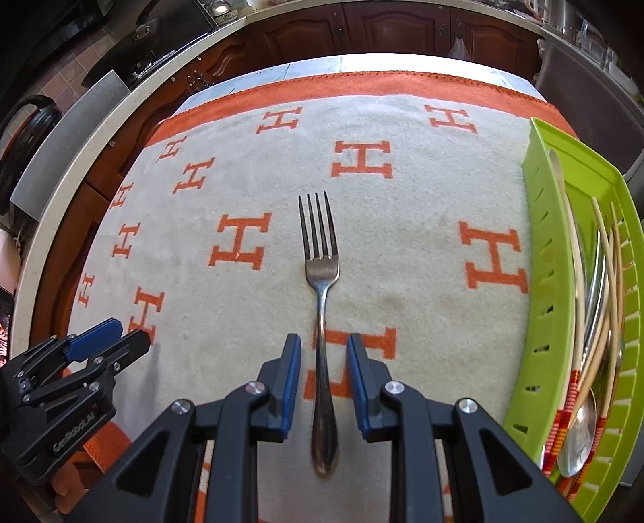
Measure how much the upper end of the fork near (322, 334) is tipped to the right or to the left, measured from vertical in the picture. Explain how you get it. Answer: Ends: upper (322, 191); lower (322, 474)
Result: 0°
